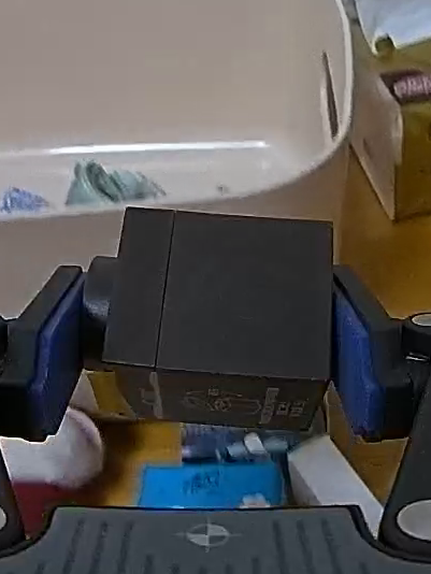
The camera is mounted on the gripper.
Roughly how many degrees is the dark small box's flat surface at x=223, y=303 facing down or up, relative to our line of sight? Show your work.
Normal (right, down, forward): (0.01, -0.50, -0.87)
Result: Up by 29°.
